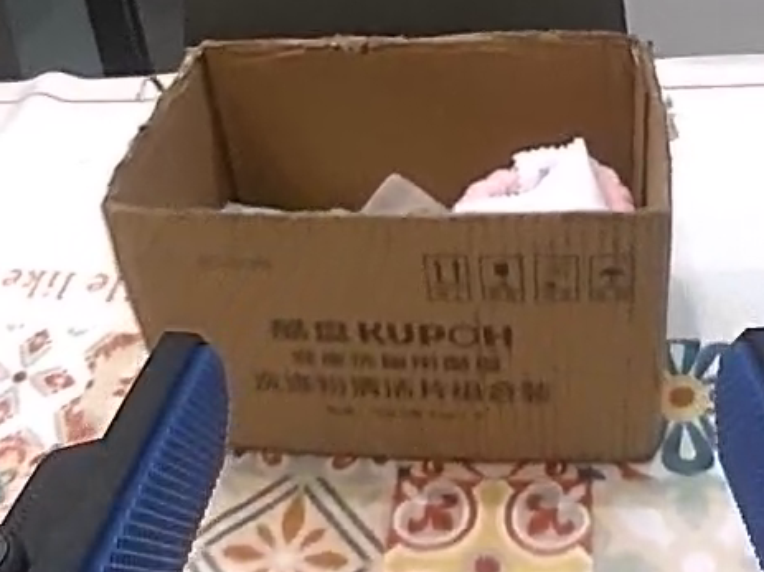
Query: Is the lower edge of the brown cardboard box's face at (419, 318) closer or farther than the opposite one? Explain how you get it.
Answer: Normal (right, down, forward): (-0.16, 0.67, -0.72)
Result: Farther.
